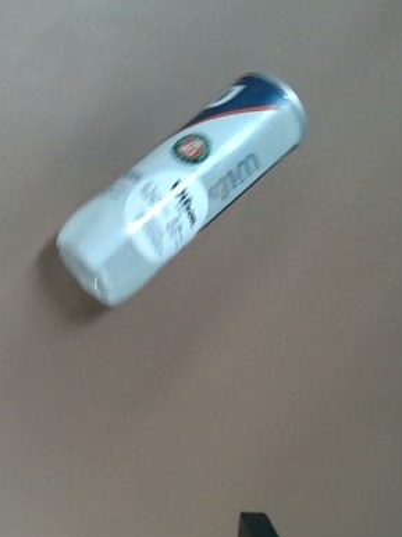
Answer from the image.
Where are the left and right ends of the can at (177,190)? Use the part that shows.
(76,279) and (291,89)

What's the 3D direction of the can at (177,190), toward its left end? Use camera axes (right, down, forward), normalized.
[-0.67, 0.64, -0.38]

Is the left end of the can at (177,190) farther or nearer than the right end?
nearer

